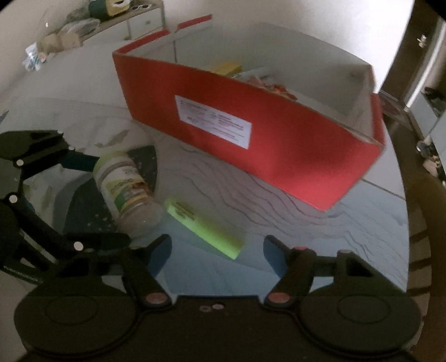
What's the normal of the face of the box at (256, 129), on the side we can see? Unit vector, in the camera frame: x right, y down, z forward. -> [-0.52, 0.75, -0.42]
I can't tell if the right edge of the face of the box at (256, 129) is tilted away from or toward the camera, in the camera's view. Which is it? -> Toward the camera
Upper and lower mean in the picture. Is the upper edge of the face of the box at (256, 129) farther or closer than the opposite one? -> Closer
